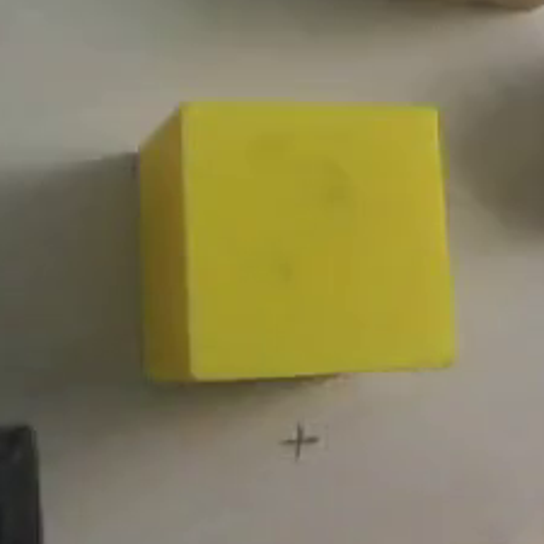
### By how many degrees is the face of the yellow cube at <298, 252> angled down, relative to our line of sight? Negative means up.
-9

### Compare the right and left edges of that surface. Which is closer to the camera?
Left.

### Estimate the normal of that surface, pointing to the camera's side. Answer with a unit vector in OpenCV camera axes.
[0.27, -0.13, -0.95]

